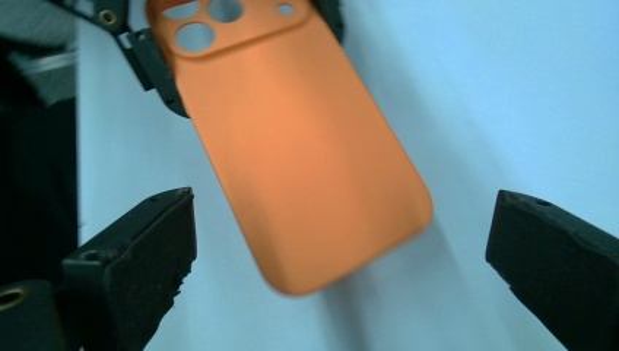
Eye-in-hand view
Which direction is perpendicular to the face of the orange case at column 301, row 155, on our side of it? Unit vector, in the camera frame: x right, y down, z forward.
x=0.08, y=-0.31, z=-0.95

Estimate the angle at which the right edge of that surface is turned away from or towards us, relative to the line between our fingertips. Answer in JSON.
{"direction": "away", "degrees": 4}

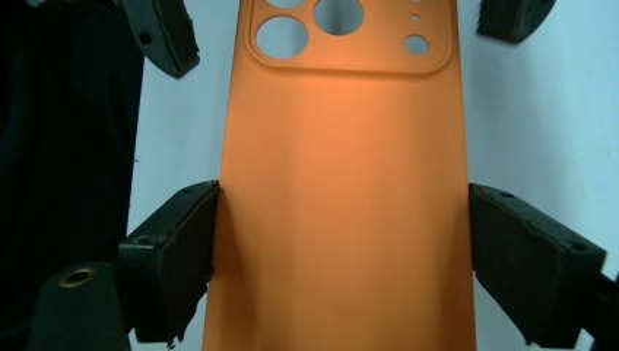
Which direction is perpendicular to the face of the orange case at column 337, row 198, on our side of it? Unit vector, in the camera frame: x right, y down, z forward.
x=-0.02, y=-0.19, z=-0.98

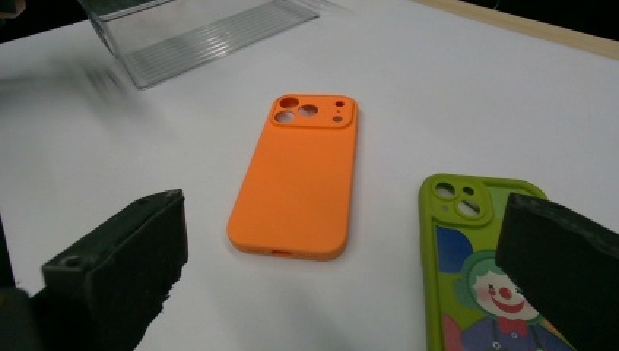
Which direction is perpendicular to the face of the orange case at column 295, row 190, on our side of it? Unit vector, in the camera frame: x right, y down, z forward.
x=-0.08, y=-0.66, z=-0.75

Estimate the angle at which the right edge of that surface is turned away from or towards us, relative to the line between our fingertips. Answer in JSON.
{"direction": "towards", "degrees": 5}

